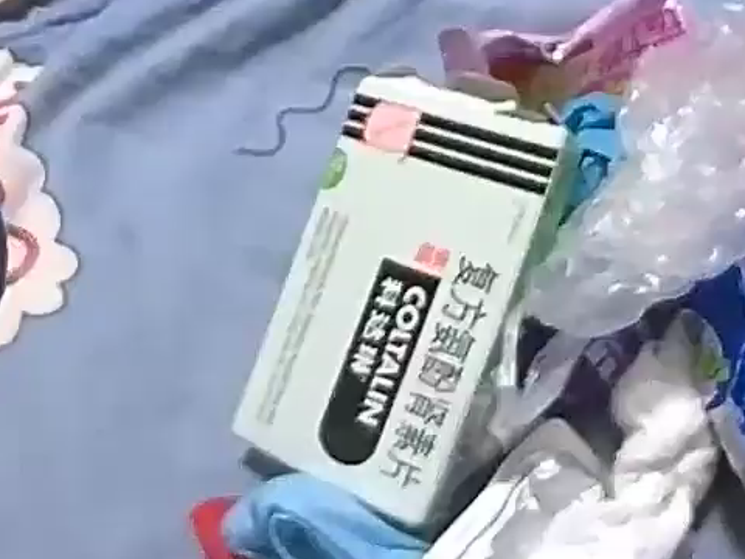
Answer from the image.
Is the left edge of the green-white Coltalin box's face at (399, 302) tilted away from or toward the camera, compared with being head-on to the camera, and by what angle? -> 22° away
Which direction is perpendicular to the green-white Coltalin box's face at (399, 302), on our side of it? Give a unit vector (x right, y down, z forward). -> x=-0.39, y=-0.12, z=-0.91
